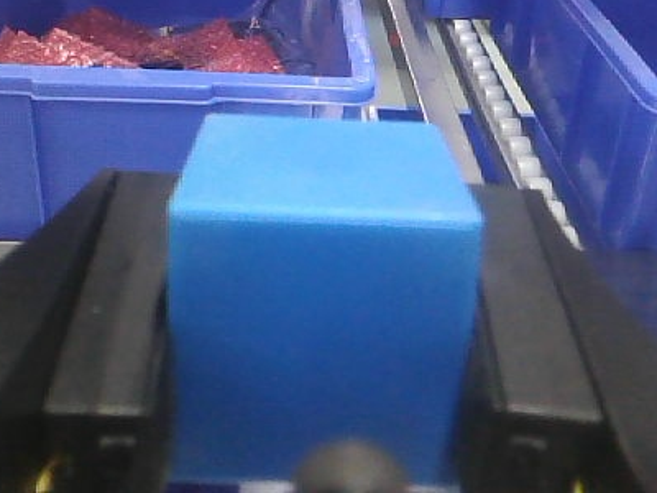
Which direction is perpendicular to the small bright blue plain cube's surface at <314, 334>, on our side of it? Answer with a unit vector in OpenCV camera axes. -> [0.01, 0.66, -0.75]
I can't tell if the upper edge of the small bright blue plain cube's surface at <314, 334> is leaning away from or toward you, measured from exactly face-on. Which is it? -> toward me
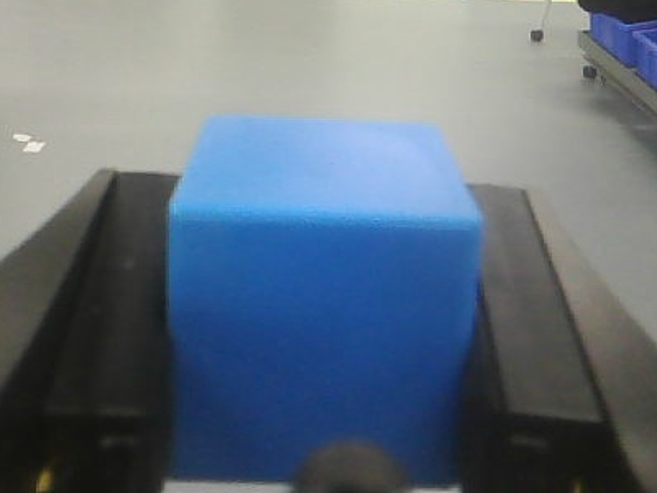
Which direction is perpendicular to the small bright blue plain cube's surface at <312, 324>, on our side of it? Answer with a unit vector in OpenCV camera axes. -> [0.02, 0.51, -0.86]
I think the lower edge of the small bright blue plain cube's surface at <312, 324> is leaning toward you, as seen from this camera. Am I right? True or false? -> false
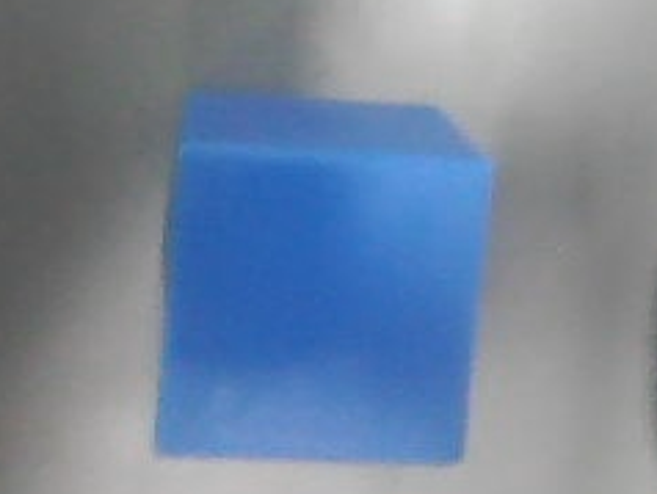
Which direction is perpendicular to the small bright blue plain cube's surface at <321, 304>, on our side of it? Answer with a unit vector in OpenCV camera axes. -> [0.08, 0.26, -0.96]
